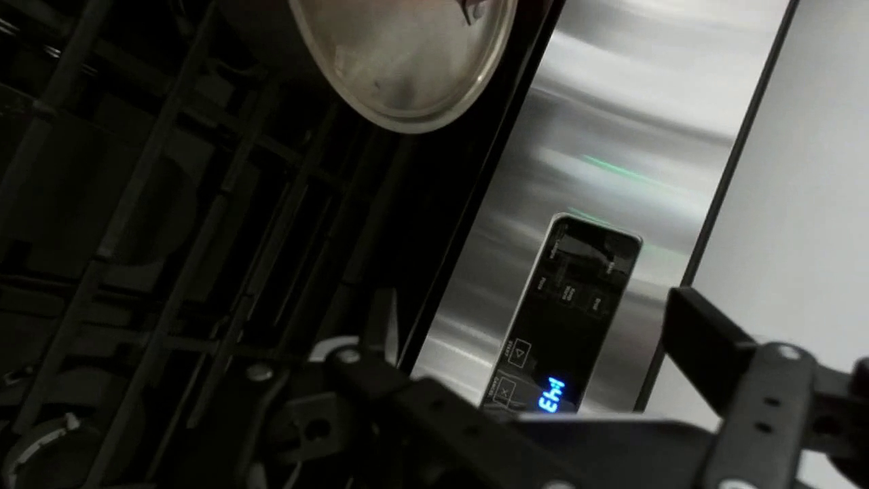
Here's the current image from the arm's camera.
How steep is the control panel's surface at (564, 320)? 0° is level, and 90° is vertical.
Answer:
80 degrees
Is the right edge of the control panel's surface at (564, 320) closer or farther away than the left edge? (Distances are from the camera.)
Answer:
Closer
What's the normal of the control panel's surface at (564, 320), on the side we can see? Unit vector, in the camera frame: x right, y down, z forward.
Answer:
x=-0.39, y=-0.21, z=-0.90
